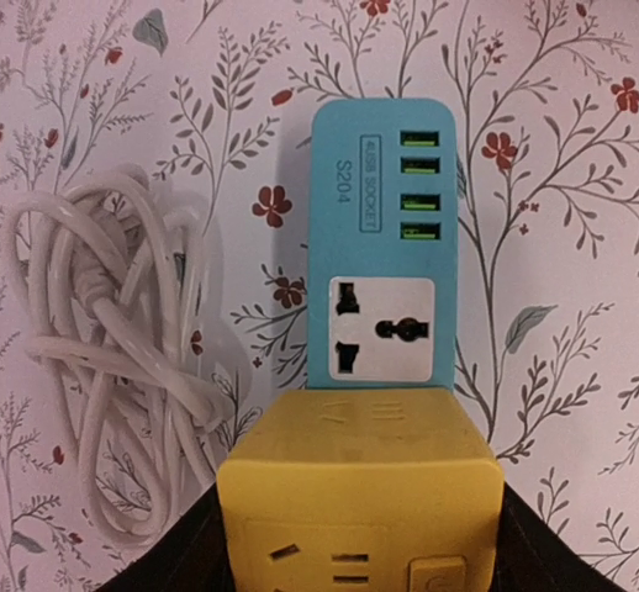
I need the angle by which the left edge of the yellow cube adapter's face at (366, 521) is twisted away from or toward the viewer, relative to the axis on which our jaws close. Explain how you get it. Normal (right, down, forward): (-0.13, 0.03, -0.99)
Line between the fingertips: (0.99, 0.00, -0.10)
Result: 2° away
